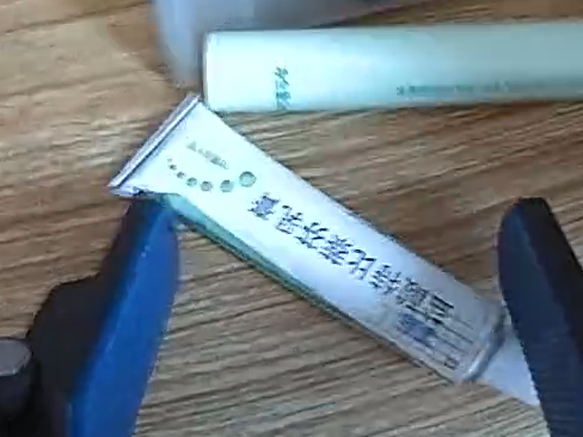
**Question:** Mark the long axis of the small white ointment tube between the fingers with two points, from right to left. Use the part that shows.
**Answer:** 548,386 and 146,132

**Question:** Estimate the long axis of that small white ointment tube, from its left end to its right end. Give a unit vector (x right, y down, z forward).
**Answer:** (0.83, 0.54, -0.15)

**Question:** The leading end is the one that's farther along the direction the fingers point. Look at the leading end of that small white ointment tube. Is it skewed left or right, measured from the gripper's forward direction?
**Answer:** left

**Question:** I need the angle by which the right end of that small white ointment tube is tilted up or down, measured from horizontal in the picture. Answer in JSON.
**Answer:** {"direction": "down", "degrees": 32}

